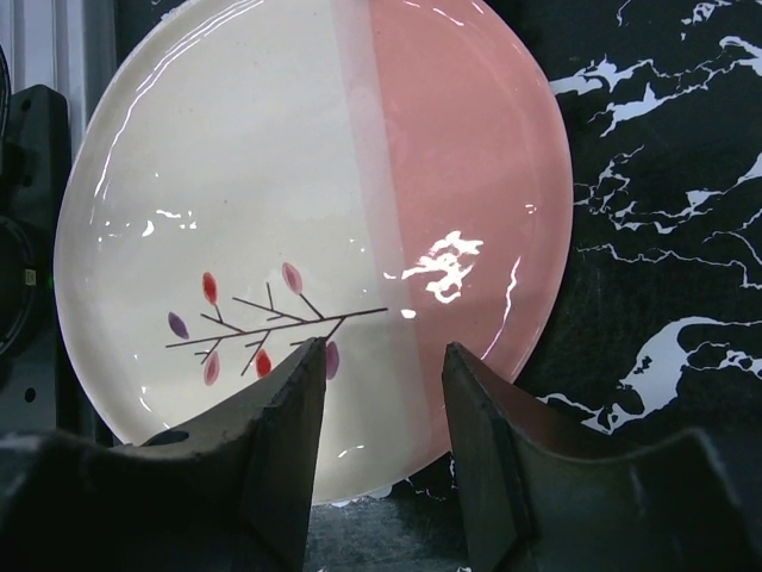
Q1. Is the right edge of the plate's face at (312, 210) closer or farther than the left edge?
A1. Closer.

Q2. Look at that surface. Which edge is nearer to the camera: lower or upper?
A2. The lower edge.

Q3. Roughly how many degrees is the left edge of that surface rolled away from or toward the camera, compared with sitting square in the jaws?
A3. 16° away from the camera.

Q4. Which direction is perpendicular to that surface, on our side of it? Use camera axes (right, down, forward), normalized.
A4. [-0.29, -0.14, -0.95]

